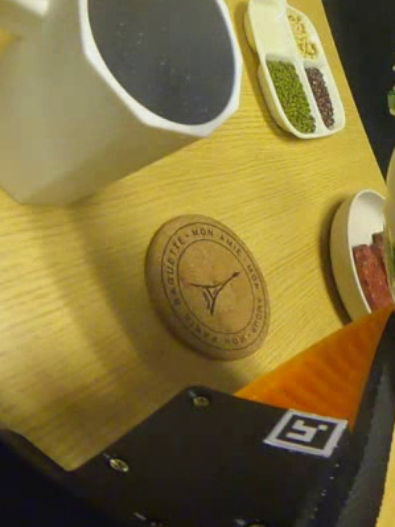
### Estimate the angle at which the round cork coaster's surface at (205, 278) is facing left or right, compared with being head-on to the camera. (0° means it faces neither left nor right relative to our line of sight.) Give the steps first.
Normal (right, down, forward): (0.61, -0.29, -0.74)
Result: 40 deg right

